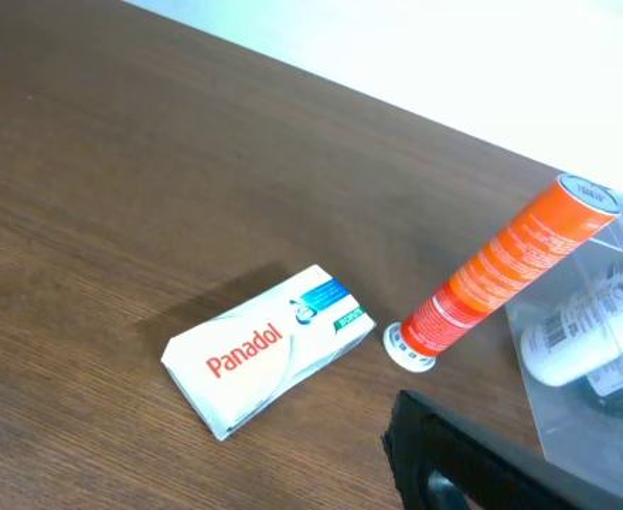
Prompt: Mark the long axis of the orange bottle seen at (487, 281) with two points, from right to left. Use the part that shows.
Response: (603, 187) and (392, 358)

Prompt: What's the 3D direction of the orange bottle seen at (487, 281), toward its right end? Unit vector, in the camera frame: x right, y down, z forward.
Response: x=0.43, y=-0.64, z=-0.64

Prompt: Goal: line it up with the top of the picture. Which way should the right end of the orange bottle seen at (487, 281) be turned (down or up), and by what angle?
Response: Turn it 39 deg down.

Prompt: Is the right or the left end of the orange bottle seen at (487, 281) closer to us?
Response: The right end.

